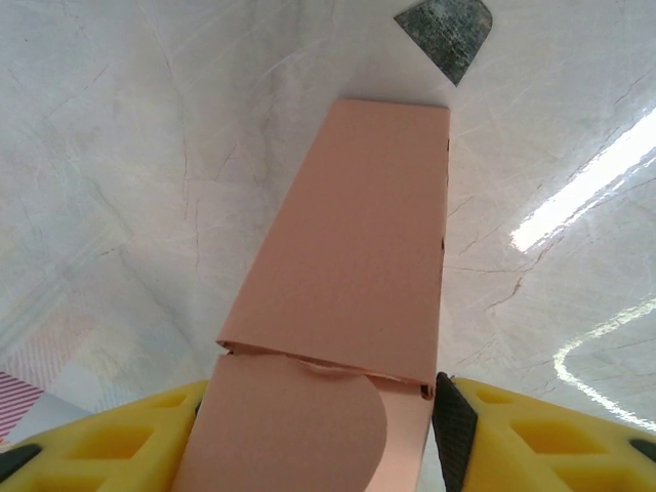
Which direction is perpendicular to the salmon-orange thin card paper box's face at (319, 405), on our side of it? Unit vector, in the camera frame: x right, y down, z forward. x=-0.07, y=-0.65, z=-0.76
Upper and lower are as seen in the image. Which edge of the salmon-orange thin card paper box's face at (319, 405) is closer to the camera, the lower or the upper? The lower edge
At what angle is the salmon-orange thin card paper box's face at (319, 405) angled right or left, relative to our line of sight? 6 degrees left
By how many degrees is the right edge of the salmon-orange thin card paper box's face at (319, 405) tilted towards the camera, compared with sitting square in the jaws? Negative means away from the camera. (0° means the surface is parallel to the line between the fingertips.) 4
